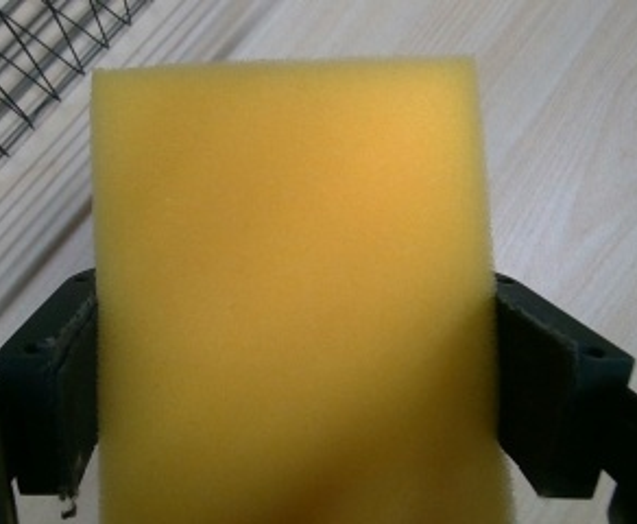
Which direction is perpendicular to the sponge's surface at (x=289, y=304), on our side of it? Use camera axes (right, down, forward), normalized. (0.17, -0.02, -0.99)
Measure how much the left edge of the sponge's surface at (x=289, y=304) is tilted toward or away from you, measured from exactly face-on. 6 degrees toward
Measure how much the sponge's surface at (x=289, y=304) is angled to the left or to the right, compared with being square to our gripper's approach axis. 1 degree right
